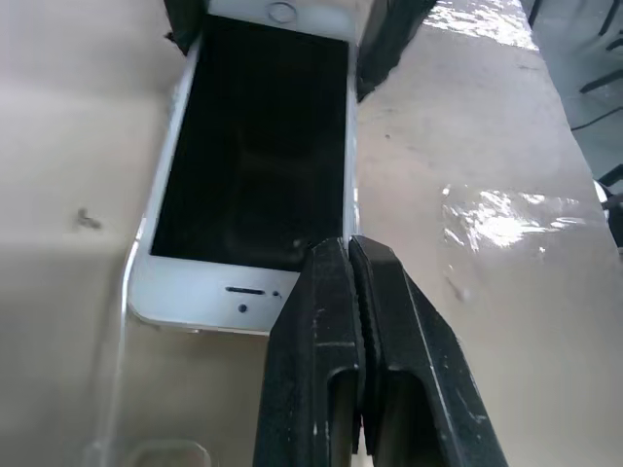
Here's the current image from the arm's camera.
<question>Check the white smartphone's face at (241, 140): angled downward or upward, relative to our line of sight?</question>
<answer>Up.</answer>
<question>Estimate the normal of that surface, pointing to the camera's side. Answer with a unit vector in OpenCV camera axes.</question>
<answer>x=0.19, y=-0.32, z=-0.93</answer>
